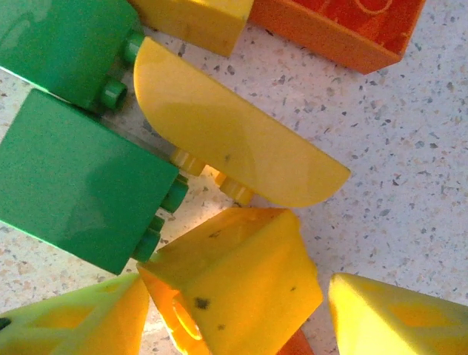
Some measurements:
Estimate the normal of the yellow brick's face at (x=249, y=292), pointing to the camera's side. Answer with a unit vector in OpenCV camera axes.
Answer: (0.58, -0.07, -0.81)
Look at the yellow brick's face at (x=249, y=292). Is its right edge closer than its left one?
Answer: no
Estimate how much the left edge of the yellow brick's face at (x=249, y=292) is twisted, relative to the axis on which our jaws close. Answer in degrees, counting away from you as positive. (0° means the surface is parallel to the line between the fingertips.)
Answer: -36
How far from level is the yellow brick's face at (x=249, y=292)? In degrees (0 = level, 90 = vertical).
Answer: 28 degrees
